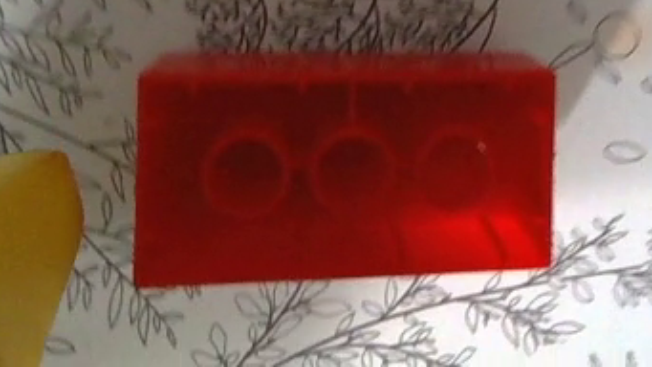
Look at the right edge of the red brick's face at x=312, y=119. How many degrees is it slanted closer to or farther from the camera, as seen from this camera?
2° farther from the camera

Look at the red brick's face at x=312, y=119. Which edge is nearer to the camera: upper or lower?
The upper edge

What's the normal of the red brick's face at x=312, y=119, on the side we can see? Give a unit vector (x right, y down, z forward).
(0.06, 0.36, -0.93)

